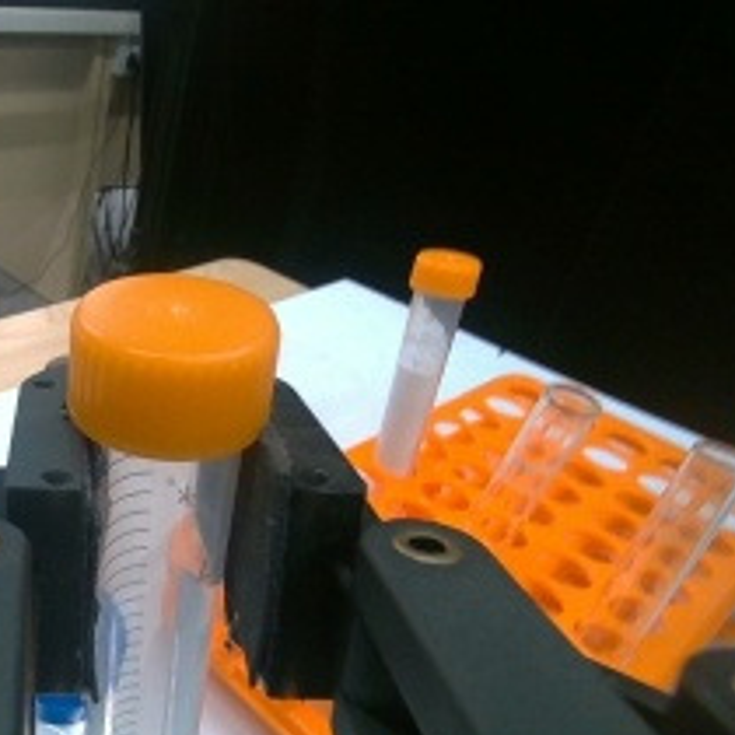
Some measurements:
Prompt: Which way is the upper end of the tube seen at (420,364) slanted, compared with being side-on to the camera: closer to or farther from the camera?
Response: closer

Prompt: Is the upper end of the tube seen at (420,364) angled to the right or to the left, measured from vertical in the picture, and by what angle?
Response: right by 16 deg

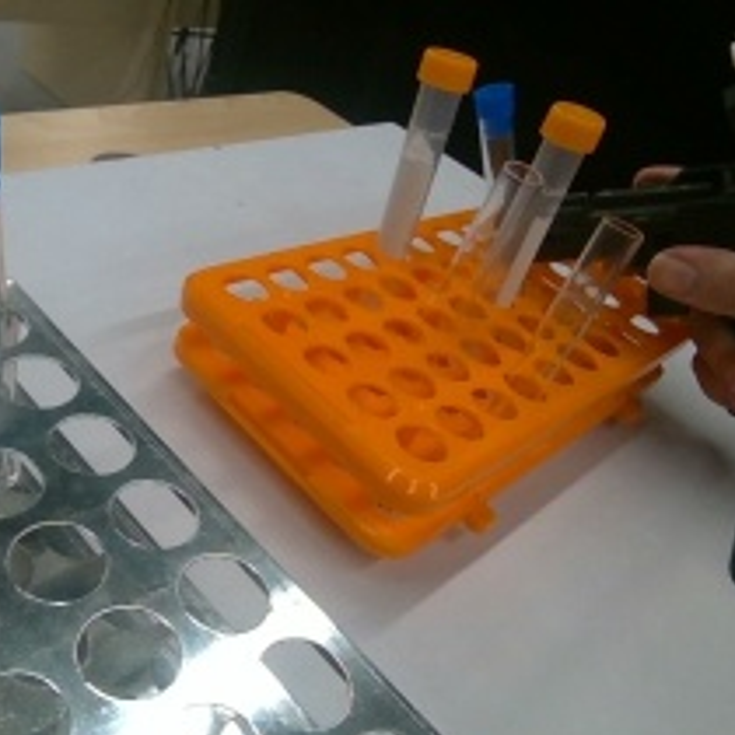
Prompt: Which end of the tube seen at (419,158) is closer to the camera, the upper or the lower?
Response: upper

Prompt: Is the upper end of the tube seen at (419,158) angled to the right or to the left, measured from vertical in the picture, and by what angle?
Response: right by 17 deg

